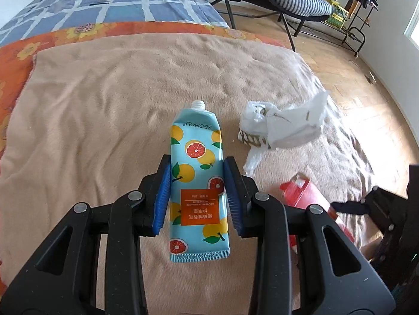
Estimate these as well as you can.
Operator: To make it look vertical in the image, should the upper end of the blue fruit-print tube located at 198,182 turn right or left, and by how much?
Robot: turn it right by 2 deg
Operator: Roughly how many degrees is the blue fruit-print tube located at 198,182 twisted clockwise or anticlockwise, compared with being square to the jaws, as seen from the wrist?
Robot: anticlockwise by 2 deg
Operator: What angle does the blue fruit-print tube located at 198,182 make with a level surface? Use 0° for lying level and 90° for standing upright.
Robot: 10 deg
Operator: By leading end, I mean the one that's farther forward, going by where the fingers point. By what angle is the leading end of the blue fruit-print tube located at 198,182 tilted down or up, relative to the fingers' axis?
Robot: up by 49 deg
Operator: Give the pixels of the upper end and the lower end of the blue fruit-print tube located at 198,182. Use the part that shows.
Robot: 195,100 and 201,262
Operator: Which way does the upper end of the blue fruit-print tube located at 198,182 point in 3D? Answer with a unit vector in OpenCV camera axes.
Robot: [-0.05, -0.98, 0.21]
